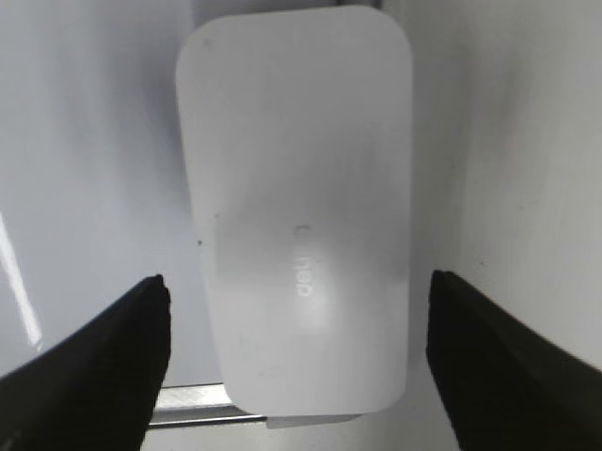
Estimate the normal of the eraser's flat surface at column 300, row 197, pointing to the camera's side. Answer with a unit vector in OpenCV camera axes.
x=-0.01, y=0.36, z=-0.93

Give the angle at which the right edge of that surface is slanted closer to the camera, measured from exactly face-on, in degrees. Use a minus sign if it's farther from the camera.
1

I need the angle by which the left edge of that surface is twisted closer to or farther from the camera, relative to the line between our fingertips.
Farther by 2°

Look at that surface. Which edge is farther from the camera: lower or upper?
Lower

